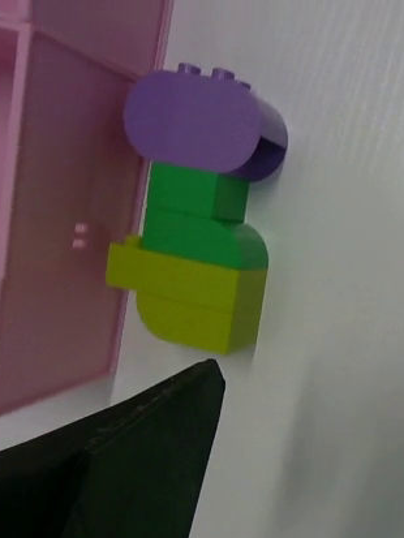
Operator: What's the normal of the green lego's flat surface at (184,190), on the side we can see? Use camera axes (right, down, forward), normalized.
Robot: (-0.50, 0.07, -0.86)
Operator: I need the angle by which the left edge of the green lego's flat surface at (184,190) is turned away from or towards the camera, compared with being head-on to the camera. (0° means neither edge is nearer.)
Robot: away by 32 degrees
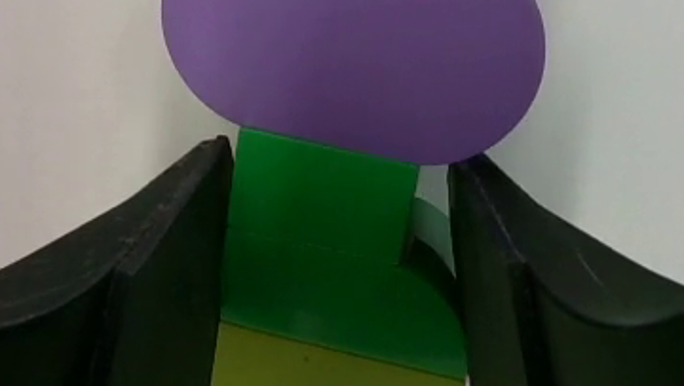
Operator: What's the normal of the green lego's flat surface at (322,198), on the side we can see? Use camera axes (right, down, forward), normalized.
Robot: (-0.17, 0.39, -0.91)
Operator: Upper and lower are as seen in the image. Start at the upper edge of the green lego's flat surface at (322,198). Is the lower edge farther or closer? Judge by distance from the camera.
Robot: farther
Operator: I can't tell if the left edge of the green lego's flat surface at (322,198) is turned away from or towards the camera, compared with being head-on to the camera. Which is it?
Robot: away
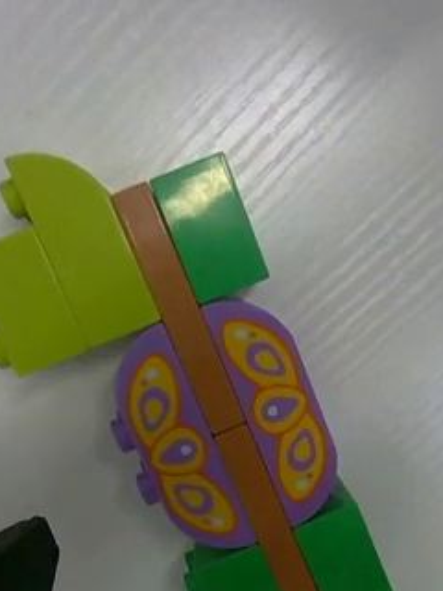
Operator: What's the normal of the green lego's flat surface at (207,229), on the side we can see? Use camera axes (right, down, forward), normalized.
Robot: (0.05, 0.00, -1.00)
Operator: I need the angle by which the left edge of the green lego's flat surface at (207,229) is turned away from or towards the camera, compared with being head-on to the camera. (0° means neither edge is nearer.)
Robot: towards by 2 degrees
